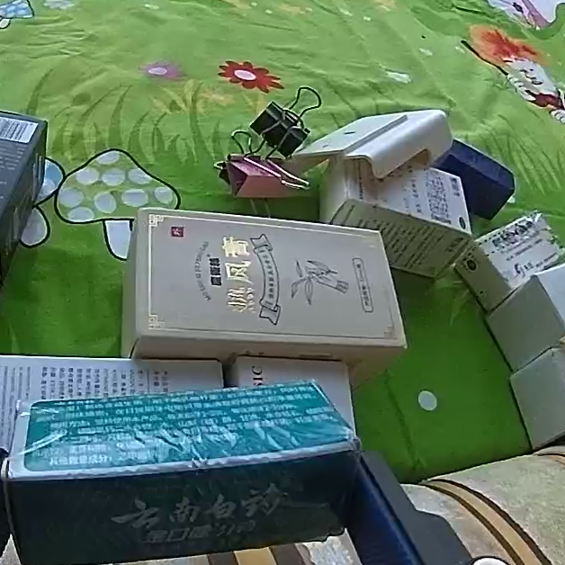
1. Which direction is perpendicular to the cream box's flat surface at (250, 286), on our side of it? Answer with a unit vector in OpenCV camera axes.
[0.32, -0.51, -0.80]
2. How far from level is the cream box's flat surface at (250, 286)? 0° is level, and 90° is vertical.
3 degrees
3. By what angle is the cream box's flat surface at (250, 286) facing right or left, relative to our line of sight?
right by 18 degrees
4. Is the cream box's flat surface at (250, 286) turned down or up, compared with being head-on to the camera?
up
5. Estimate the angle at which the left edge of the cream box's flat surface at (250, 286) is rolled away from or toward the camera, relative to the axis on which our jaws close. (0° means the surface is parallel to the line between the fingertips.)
toward the camera by 8 degrees
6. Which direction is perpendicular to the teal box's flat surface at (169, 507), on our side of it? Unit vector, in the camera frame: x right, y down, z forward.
[0.30, 0.25, -0.92]
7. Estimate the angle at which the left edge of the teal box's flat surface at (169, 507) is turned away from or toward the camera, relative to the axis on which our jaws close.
toward the camera by 7 degrees
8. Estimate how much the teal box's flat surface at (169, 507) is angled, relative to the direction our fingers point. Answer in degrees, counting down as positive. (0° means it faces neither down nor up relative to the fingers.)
2
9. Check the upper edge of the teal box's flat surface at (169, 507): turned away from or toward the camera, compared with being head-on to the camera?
toward the camera
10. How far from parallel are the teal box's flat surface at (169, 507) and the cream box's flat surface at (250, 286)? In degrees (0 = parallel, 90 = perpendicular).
45 degrees
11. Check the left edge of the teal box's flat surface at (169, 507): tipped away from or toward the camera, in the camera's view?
toward the camera
